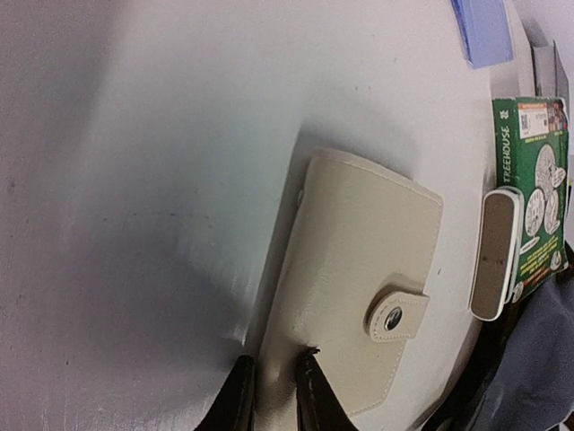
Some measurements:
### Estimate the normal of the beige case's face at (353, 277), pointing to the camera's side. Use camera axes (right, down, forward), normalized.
x=0.51, y=0.11, z=-0.85

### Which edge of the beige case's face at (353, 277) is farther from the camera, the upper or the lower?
The lower edge.

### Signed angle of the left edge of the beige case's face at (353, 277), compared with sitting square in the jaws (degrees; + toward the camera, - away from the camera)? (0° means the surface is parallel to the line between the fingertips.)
30

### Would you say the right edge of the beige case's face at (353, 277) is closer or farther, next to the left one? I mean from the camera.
Farther.

